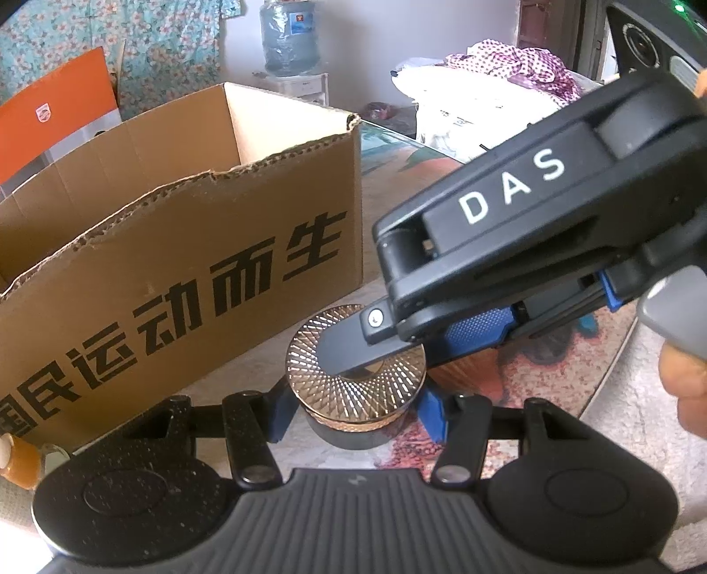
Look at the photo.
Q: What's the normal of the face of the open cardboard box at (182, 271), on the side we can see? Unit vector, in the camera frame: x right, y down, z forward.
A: [0.59, 0.60, -0.54]
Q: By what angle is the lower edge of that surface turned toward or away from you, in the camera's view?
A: 36° away from me
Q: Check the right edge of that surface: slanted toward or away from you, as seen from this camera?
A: Away from me
